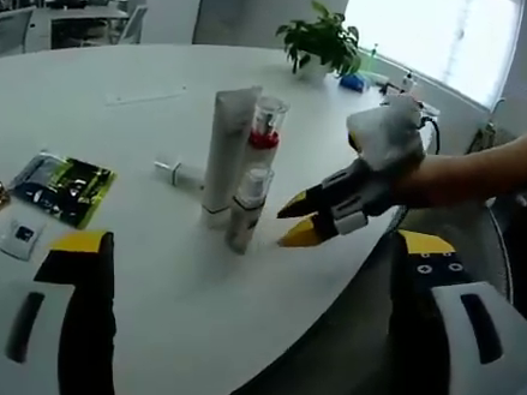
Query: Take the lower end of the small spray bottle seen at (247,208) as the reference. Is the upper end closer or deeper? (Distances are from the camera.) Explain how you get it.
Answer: Ends: upper (260,164); lower (233,252)
Axis, lower to upper (right, down, forward): (0.25, -0.77, -0.59)
Result: closer
